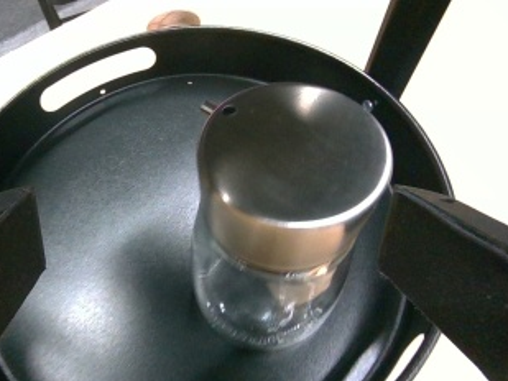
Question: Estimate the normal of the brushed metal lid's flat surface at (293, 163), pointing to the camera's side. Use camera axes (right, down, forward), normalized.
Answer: x=0.06, y=-0.56, z=-0.83

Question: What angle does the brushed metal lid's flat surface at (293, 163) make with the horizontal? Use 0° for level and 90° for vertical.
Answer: 1°

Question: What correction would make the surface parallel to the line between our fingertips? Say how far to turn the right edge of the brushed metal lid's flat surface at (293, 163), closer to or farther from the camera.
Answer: turn it farther from the camera by 6°

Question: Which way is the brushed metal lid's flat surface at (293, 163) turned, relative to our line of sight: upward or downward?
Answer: up

